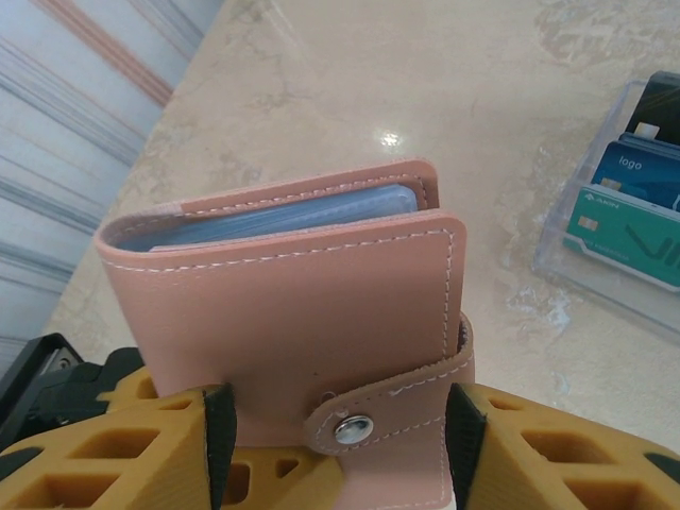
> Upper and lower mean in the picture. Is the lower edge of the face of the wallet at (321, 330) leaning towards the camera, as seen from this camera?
Nope.
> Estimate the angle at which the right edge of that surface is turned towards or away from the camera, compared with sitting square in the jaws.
3° away.
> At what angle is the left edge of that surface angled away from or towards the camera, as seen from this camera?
1° towards.
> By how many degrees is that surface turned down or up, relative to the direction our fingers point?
5° down.
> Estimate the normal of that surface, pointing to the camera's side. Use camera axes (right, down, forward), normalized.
(0.05, 0.53, -0.84)
